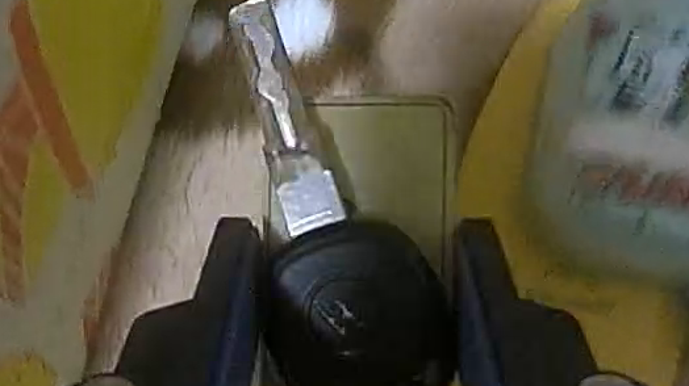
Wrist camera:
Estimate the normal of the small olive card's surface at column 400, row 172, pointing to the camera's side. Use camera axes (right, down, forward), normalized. [-0.06, -0.26, -0.96]
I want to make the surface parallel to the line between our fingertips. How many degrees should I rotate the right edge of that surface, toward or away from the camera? Turn it 3° away from the camera
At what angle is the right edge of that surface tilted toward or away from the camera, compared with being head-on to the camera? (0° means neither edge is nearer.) 0°
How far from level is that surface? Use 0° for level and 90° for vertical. 7°
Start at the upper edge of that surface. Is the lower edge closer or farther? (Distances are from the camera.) Closer
